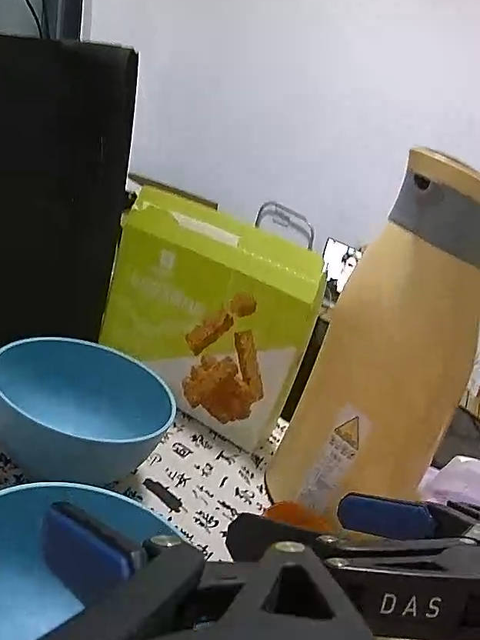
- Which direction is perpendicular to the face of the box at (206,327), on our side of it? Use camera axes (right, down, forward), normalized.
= x=-0.35, y=0.15, z=-0.92
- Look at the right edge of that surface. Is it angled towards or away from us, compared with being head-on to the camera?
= towards
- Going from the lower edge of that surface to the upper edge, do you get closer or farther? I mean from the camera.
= closer
